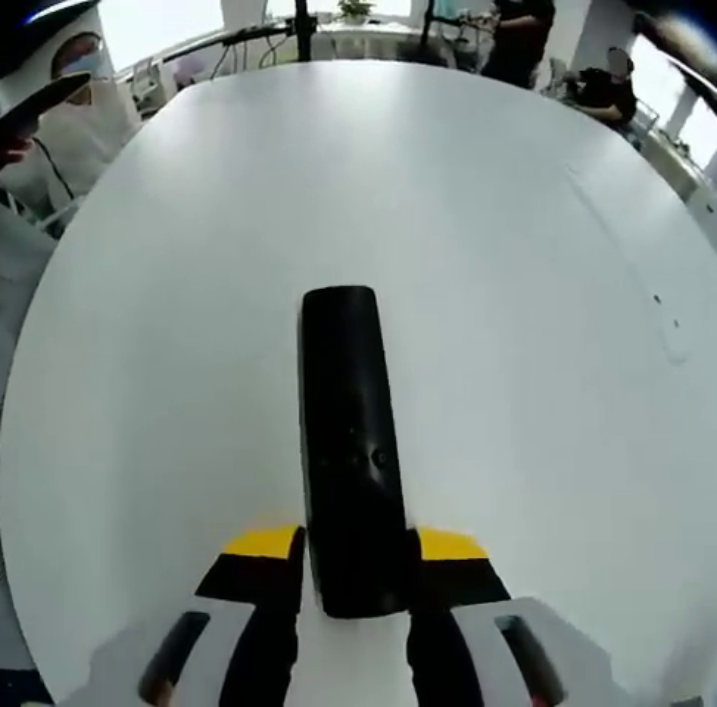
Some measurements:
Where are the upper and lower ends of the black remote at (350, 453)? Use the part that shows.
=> (339, 287) and (364, 617)
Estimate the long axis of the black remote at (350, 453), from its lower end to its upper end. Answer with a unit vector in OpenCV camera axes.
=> x=-0.08, y=-0.87, z=0.49
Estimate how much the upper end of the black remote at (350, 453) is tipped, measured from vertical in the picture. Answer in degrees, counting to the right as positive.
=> -4
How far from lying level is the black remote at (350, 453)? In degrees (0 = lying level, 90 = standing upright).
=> 5°
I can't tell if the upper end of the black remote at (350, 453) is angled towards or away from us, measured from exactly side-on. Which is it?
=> Away from us
